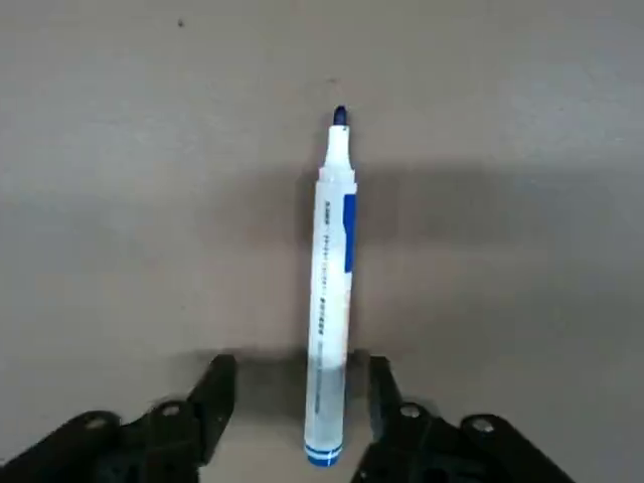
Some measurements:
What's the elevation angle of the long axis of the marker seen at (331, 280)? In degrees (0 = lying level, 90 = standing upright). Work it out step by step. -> Ends: lower (322, 466); upper (339, 106)
Axis, upper to lower (right, down, forward): [-0.04, 0.99, 0.12]
Up: [0.01, 0.15, -0.99]
Result: 2°
